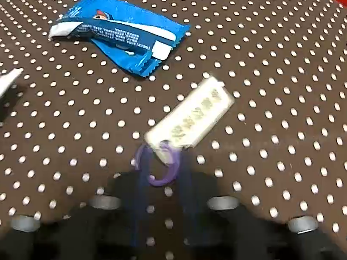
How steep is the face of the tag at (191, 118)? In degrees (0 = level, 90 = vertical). 1 deg
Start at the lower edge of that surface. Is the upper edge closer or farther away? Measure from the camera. farther away
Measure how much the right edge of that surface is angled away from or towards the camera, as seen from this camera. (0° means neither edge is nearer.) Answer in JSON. {"direction": "away", "degrees": 3}
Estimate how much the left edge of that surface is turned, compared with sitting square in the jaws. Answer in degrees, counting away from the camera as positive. 2
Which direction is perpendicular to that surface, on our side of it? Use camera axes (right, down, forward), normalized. x=-0.01, y=-0.47, z=-0.88
